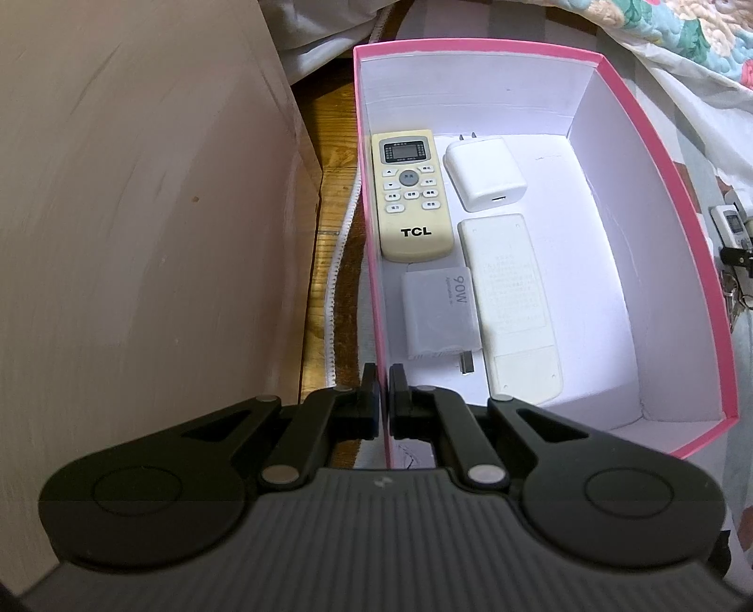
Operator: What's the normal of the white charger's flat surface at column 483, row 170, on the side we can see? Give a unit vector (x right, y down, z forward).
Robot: (-0.09, -0.20, -0.98)
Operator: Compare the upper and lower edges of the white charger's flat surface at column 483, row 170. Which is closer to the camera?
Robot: lower
